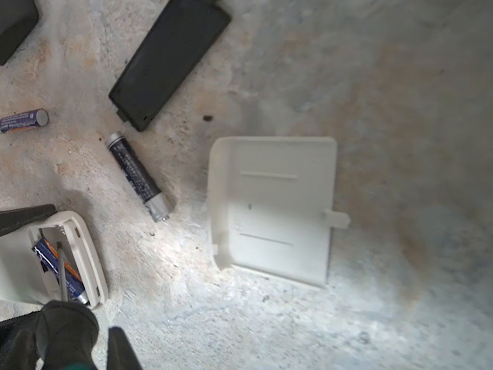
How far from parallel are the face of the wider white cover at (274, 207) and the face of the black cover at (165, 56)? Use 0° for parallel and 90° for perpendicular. 2 degrees.
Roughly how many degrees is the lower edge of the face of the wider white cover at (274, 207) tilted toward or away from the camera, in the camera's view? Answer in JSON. {"direction": "away", "degrees": 16}
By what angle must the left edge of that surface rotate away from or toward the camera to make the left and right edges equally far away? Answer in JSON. {"turn": "toward", "degrees": 11}
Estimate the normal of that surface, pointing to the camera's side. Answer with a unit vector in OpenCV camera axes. [-0.24, 0.23, -0.94]
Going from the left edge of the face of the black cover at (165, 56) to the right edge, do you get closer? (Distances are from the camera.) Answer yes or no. Yes.
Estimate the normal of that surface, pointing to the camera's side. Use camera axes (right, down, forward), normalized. [-0.27, 0.25, -0.93]
